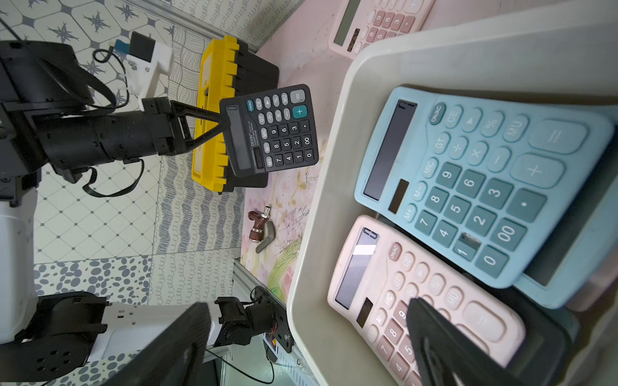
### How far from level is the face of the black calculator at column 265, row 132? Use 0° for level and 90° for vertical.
55°

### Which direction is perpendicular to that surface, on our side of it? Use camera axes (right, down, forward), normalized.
x=-0.02, y=0.37, z=-0.93

